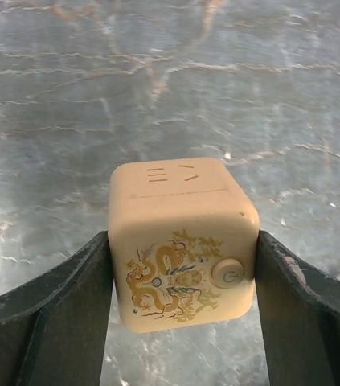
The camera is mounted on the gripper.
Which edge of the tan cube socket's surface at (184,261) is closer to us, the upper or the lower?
The upper edge
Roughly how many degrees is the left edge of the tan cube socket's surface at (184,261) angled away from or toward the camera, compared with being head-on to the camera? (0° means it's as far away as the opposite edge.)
Toward the camera by 7 degrees
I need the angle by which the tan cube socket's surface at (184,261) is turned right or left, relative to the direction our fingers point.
Right by 7 degrees
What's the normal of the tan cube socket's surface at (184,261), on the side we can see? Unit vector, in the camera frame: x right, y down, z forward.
[0.06, 0.37, -0.93]
